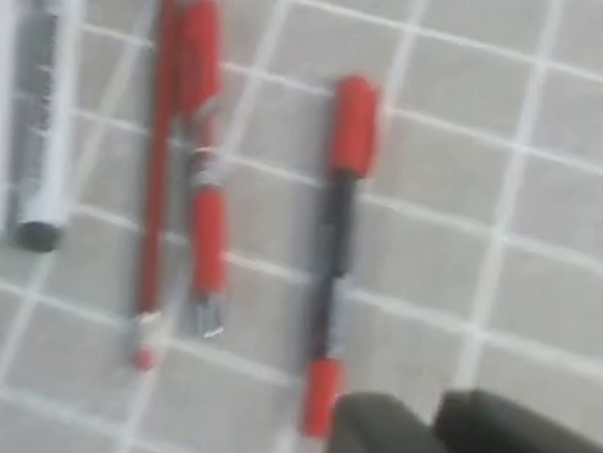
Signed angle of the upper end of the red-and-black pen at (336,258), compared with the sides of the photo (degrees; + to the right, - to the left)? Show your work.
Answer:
Ends: upper (359,77); lower (315,436)
Result: 7
